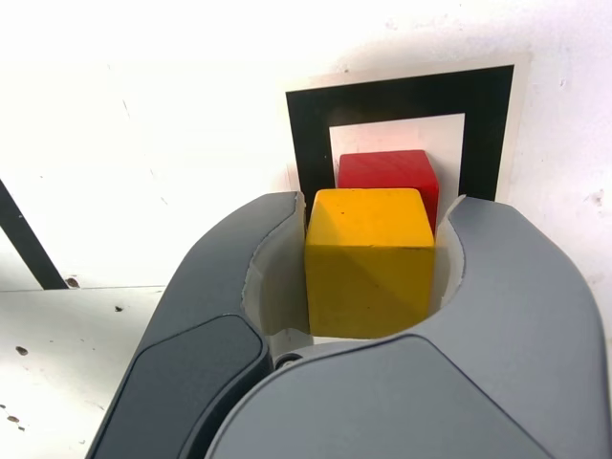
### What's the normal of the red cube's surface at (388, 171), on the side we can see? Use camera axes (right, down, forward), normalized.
[-0.09, -0.84, -0.53]

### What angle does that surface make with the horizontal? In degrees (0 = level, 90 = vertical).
90 degrees.

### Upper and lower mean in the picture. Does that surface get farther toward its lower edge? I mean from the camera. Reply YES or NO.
NO

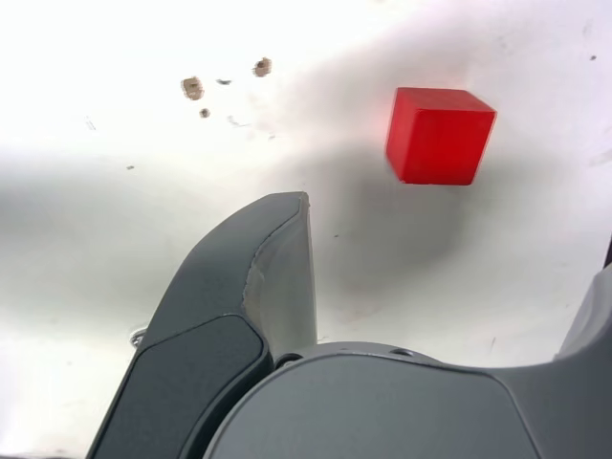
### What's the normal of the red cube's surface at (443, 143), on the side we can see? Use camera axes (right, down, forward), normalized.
[0.04, 0.56, -0.82]

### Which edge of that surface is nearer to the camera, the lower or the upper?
Upper.

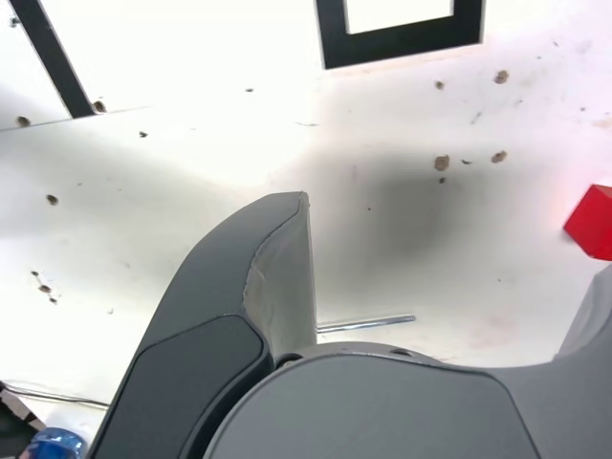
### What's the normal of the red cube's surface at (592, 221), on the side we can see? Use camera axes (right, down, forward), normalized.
[-0.98, -0.17, -0.02]

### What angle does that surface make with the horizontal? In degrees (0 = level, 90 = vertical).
89 degrees.

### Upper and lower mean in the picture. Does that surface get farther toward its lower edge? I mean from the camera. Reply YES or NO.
NO

